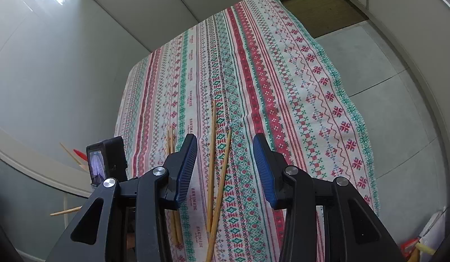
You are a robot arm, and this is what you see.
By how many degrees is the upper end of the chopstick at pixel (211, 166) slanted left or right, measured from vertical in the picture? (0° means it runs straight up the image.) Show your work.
Ends: upper (215, 100); lower (209, 232)
Result: 2 deg right
